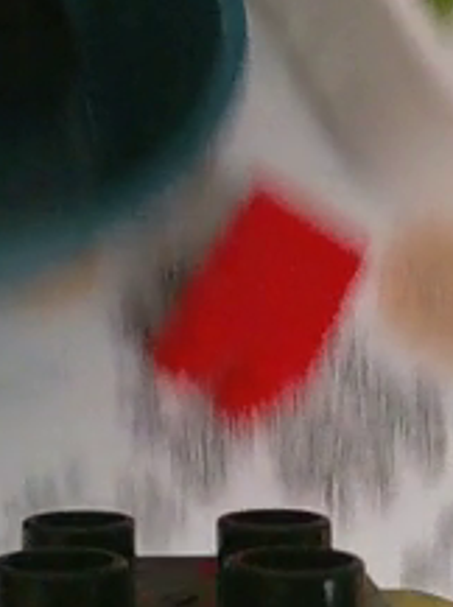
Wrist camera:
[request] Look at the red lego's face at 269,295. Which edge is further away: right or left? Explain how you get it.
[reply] Normal (right, down, forward): [0.29, -0.29, -0.91]
Result: Right.
